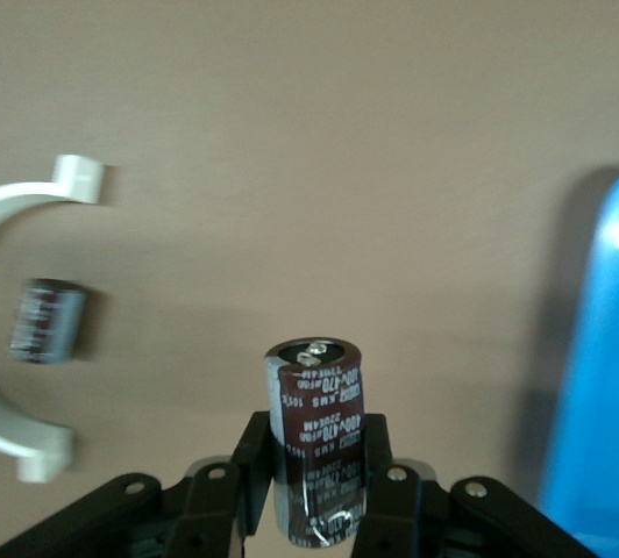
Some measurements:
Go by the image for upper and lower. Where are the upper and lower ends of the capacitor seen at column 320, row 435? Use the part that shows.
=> column 316, row 337 and column 324, row 546
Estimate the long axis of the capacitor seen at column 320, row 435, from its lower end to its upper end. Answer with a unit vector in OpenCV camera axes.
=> [-0.04, -0.99, -0.12]
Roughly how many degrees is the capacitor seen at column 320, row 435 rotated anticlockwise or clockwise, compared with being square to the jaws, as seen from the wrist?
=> 0 degrees
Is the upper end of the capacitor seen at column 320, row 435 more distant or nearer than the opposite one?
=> nearer
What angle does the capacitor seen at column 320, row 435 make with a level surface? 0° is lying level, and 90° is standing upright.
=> 3 degrees
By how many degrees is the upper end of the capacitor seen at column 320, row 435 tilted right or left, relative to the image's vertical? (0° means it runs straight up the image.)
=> left by 2 degrees
